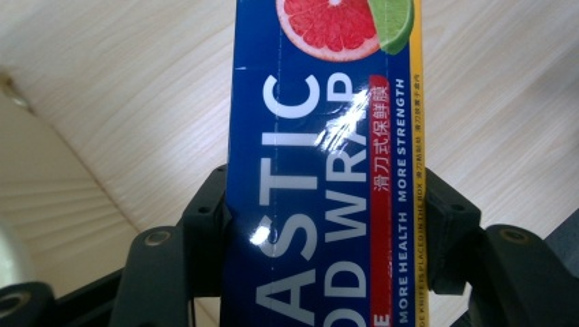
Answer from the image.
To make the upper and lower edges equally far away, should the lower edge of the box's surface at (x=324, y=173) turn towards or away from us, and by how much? Turn it 5° away from us
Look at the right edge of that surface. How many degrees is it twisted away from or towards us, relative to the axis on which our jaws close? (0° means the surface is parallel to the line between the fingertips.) 2° towards
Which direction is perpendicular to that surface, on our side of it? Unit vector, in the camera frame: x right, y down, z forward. x=-0.03, y=-0.11, z=-0.99
